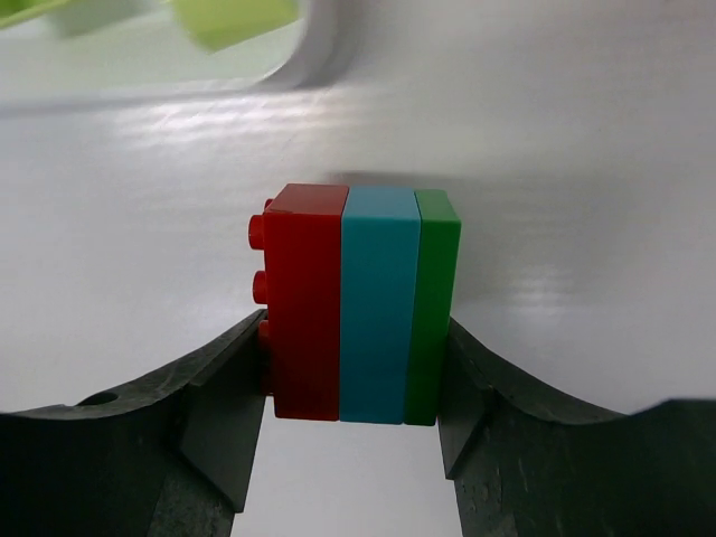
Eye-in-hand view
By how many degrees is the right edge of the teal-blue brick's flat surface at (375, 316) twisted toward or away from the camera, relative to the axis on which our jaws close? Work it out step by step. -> Normal (right, down, forward): x=-0.06, y=0.39, z=-0.92
Line between the fingertips: x=1.00, y=0.00, z=-0.03
Result: toward the camera by 2°
